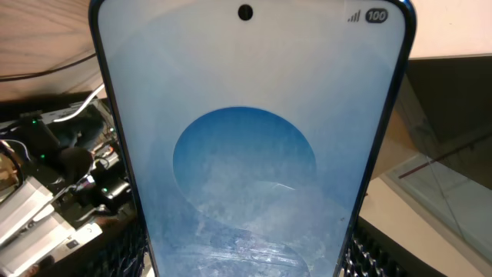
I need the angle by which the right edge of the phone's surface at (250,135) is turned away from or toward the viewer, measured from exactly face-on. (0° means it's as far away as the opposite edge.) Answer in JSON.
{"direction": "toward", "degrees": 4}

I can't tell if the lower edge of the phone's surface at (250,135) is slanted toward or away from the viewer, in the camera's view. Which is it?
Away.

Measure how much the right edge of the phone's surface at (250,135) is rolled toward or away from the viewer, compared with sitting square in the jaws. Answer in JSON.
{"direction": "toward", "degrees": 4}

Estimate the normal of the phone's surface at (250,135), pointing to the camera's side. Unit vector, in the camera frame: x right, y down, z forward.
[-0.08, 0.43, -0.90]

